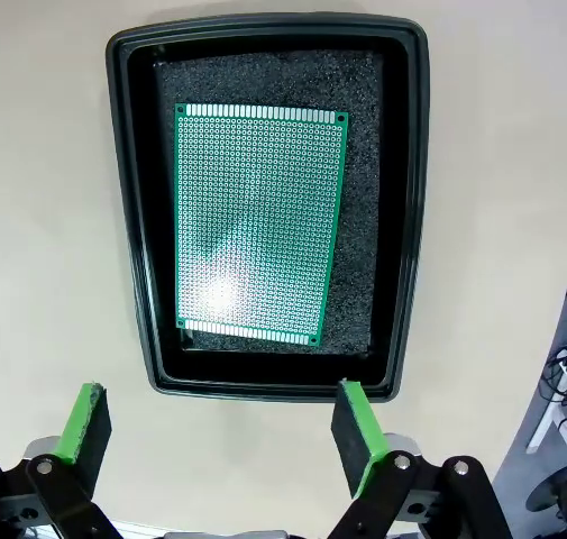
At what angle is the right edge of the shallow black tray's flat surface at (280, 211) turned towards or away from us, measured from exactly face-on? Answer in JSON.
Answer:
{"direction": "towards", "degrees": 1}
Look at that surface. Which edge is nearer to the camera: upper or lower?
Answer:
upper
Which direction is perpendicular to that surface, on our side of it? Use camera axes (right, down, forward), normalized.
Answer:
(-0.02, 0.35, -0.94)
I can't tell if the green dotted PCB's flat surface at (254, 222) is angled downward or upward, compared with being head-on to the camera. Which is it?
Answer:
down
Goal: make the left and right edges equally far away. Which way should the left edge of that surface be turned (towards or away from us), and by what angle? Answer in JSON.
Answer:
{"turn": "towards", "degrees": 5}
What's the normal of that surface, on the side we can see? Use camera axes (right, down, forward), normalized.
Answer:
(-0.03, 0.36, -0.93)
